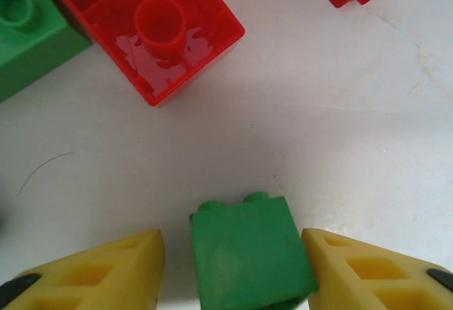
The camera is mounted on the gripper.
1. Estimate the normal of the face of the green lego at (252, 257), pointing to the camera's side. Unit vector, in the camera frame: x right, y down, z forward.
[0.01, -0.58, -0.81]
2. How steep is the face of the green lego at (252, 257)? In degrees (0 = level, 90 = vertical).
44 degrees
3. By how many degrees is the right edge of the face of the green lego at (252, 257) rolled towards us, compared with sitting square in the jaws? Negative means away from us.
-2
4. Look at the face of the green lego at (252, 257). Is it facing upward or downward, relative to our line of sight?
up
